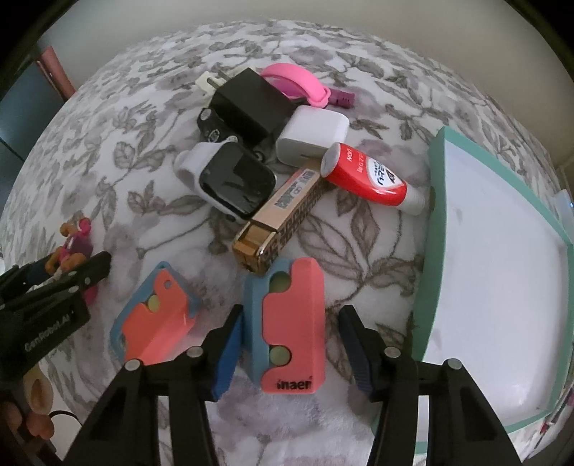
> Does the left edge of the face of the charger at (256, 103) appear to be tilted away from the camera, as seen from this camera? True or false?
false
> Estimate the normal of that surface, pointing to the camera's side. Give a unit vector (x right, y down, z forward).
[0.45, 0.00, -0.89]
